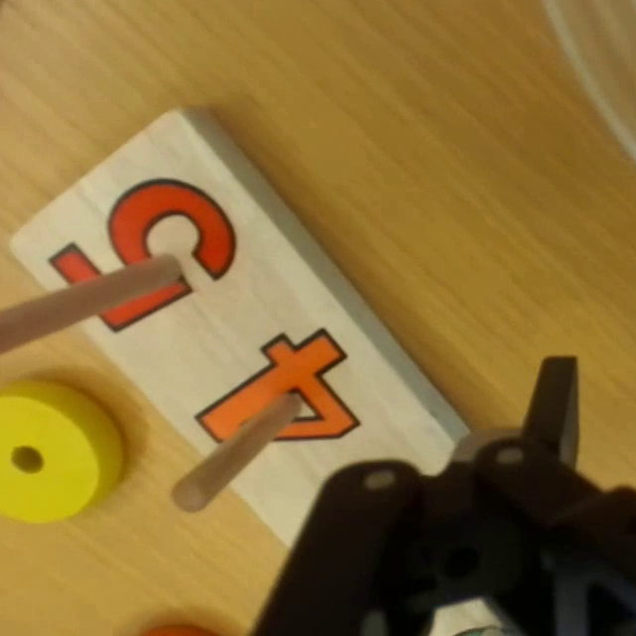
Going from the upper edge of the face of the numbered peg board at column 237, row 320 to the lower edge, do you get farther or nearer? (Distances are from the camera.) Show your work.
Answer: Normal (right, down, forward): x=-0.37, y=0.31, z=-0.87
Result: farther
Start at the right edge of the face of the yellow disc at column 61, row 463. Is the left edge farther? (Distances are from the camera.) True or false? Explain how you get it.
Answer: Normal (right, down, forward): x=-0.37, y=0.31, z=-0.87
Result: true
